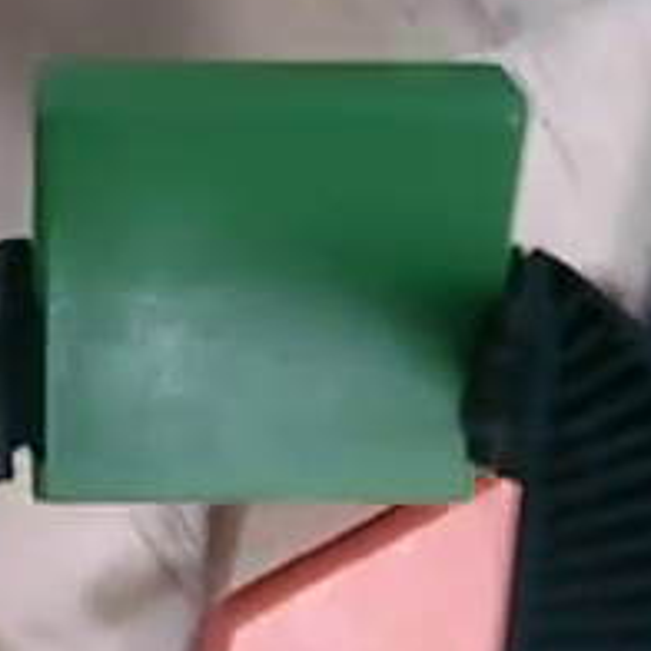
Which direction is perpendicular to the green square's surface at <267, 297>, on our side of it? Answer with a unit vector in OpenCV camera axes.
[0.11, 0.49, -0.86]
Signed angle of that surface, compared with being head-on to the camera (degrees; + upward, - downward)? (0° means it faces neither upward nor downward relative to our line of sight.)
-29
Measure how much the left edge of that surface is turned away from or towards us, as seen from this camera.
5° towards us
